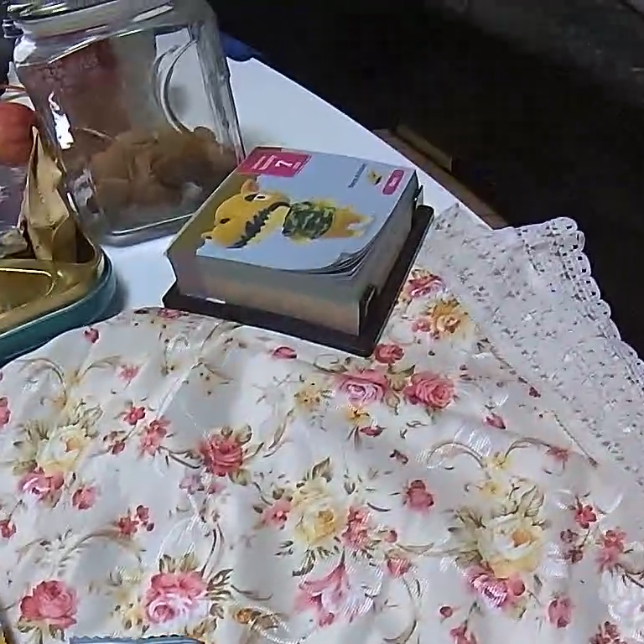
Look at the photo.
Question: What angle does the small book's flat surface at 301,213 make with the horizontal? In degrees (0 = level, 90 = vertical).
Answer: 1°.

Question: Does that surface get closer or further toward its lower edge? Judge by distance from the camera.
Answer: Closer.

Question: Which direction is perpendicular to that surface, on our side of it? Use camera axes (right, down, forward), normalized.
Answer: [-0.04, -0.73, -0.68]

